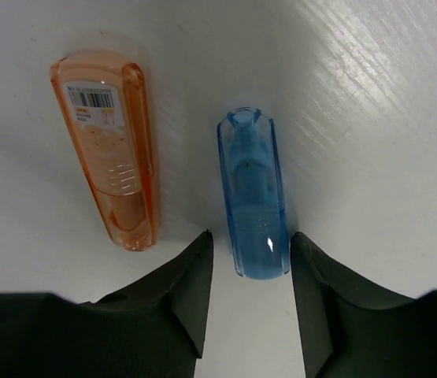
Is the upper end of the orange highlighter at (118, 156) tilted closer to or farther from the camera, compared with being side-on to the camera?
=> Closer.
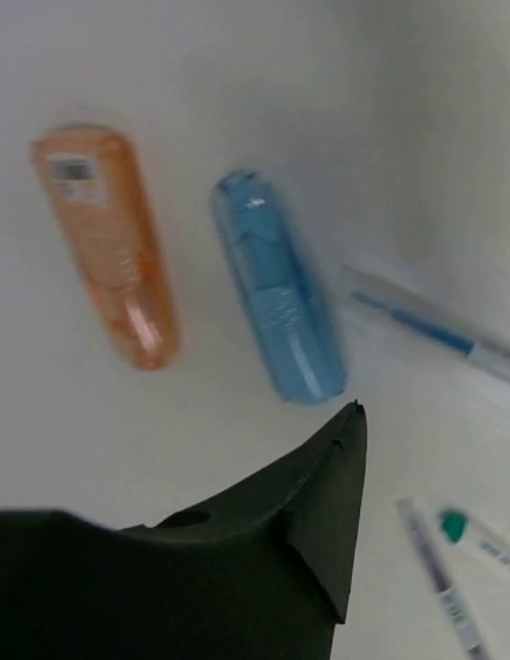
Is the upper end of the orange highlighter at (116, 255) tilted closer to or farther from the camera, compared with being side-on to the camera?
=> Closer.
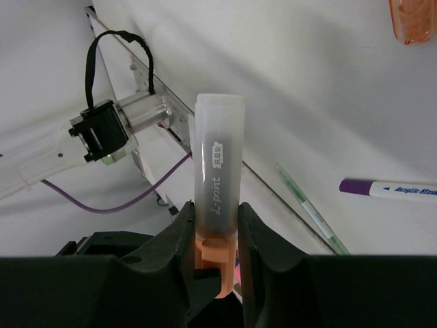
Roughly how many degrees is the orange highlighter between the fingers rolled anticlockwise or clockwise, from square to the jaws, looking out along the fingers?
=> Clockwise by 2°.
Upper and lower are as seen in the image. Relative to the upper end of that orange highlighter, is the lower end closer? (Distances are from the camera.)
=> No.
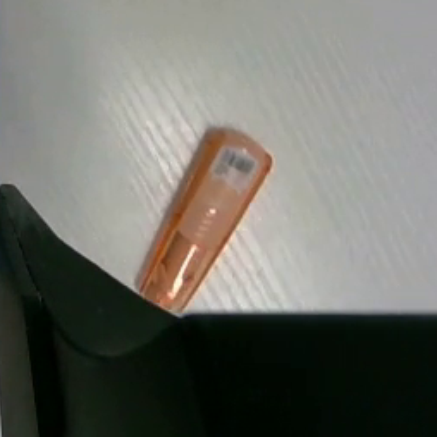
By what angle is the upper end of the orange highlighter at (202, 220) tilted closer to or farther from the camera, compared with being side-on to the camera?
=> Closer by 10°.
